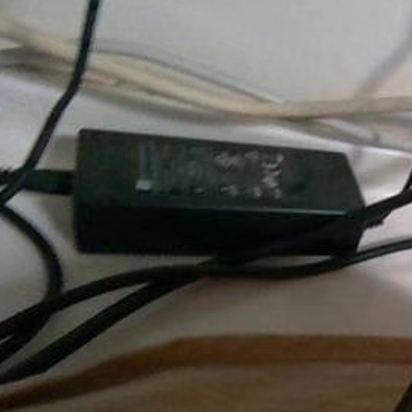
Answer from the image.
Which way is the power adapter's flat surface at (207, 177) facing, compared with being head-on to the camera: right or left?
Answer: Right.
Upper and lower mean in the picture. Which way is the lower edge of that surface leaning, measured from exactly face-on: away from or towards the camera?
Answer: Towards the camera.
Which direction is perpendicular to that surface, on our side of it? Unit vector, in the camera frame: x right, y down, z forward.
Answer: [0.12, -0.74, -0.67]
